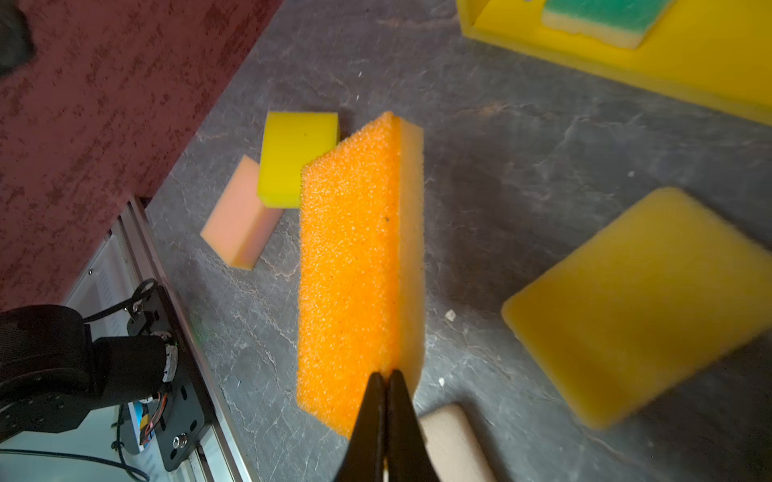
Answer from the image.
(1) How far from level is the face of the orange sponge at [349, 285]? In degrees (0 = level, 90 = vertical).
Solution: 22°
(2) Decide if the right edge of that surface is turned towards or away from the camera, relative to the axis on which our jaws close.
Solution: towards the camera
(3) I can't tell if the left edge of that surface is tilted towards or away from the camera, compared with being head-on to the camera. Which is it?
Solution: away from the camera
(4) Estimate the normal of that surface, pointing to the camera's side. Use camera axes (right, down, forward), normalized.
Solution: x=-0.71, y=-0.08, z=-0.70
